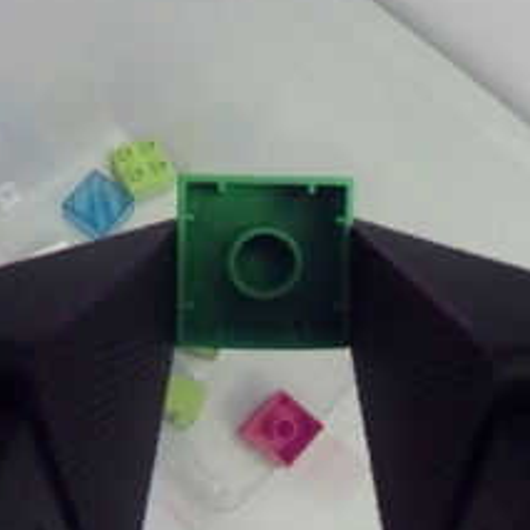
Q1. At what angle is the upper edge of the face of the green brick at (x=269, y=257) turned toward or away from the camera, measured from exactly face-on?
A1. 7 deg toward the camera

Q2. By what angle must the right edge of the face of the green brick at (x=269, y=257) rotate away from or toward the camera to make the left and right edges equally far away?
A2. turn it 1 deg toward the camera

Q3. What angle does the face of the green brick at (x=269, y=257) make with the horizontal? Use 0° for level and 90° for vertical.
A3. 33 deg

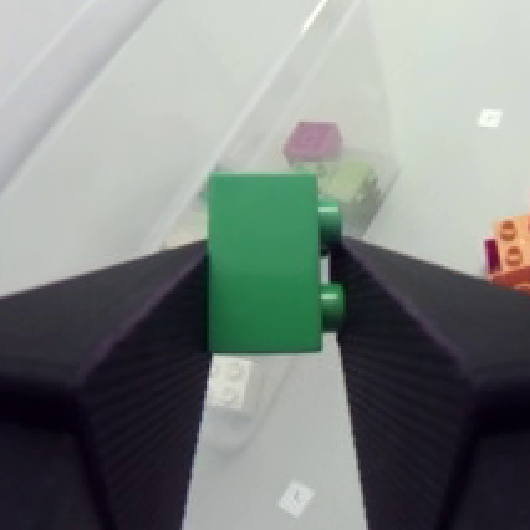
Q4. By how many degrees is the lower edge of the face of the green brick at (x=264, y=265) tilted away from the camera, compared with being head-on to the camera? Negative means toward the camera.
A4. -3

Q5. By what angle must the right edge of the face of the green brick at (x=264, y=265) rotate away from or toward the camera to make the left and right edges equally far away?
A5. turn it 1 deg away from the camera

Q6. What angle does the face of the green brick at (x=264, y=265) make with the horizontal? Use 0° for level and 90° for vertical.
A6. 34 deg

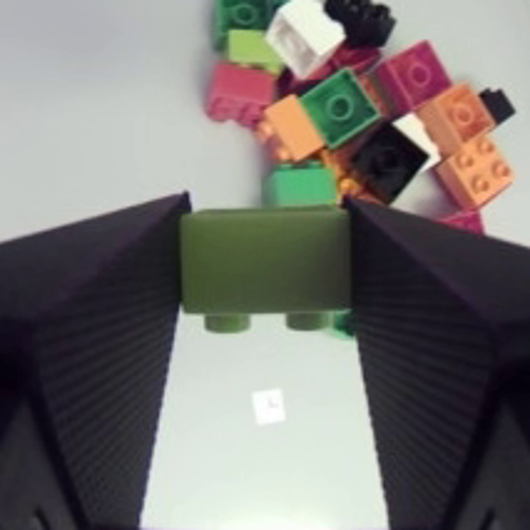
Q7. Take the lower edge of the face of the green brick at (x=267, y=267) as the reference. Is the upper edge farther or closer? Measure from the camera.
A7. closer

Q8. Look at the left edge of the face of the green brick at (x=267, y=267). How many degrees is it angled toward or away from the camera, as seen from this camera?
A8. 5 deg away from the camera

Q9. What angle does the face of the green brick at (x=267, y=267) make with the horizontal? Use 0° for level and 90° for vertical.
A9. 28 deg

